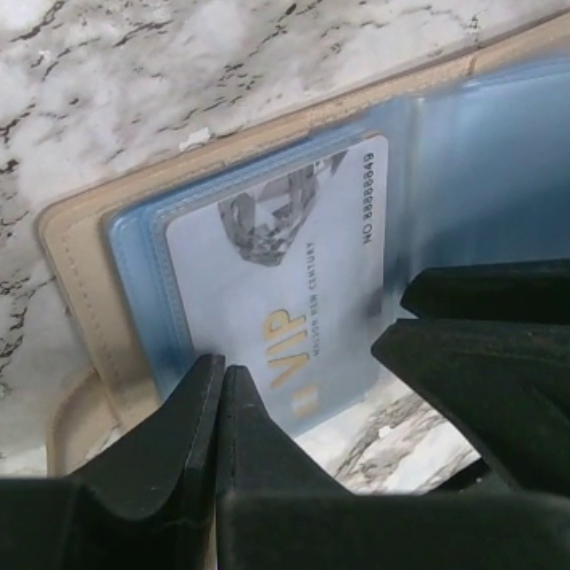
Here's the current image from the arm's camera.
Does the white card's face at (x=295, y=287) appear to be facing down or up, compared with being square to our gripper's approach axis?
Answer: up
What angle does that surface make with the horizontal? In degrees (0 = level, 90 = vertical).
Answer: 1°
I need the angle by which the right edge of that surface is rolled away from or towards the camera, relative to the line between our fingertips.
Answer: away from the camera by 29°
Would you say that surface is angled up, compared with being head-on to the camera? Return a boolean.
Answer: false
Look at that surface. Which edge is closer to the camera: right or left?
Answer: the left edge
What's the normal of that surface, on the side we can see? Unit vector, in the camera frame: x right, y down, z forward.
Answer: [0.53, 0.52, -0.67]
